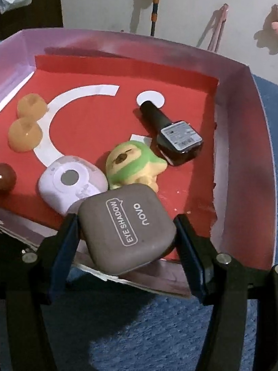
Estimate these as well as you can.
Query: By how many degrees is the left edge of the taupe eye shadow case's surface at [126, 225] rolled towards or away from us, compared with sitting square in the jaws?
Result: away by 1°
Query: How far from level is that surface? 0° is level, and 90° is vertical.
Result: 9°
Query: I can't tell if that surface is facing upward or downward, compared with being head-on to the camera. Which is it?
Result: up
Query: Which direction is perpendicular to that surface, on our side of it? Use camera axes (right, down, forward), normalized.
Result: (0.03, -0.60, -0.80)
